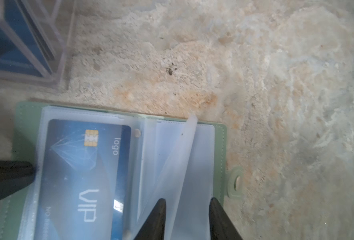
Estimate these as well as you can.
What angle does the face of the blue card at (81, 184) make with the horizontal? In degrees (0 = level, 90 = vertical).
1°
